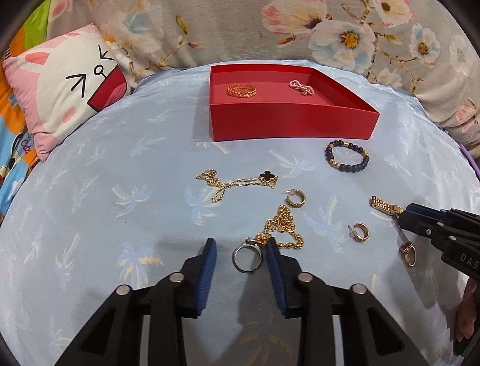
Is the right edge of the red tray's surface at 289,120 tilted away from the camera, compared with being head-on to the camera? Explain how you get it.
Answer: Normal (right, down, forward): (0.12, 0.74, -0.66)
Result: yes
